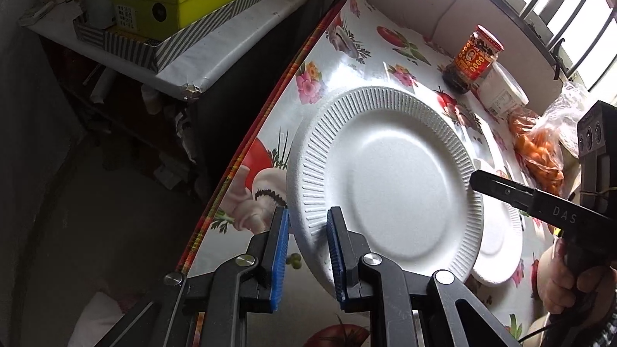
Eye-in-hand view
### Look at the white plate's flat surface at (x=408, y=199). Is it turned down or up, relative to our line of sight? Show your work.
Normal (right, down, forward): x=0.27, y=-0.30, z=-0.91
Result: up

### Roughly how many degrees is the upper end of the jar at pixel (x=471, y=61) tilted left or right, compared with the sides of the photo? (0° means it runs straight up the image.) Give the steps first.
Ends: upper (x=492, y=34); lower (x=450, y=87)
Result: 38 deg right

